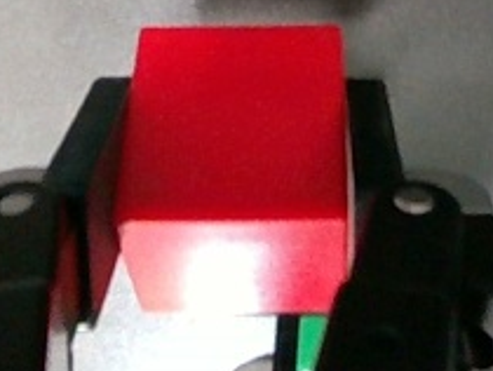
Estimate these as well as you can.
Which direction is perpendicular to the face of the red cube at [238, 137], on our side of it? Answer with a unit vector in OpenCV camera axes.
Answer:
x=-0.03, y=-0.43, z=-0.90
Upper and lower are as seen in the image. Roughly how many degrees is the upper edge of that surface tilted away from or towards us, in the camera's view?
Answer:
28° away from us
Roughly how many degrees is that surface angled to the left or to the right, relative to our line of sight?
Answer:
2° to the left
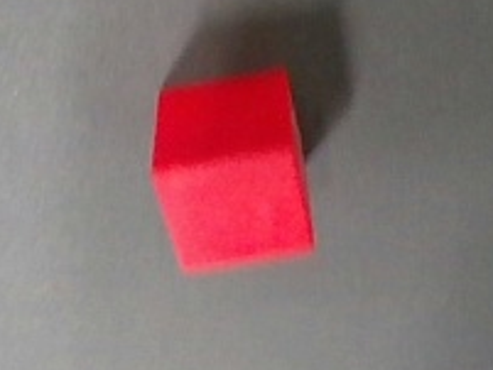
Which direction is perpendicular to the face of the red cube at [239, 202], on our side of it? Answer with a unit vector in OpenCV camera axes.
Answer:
x=0.03, y=0.62, z=-0.78
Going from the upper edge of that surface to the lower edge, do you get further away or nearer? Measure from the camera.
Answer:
Further away
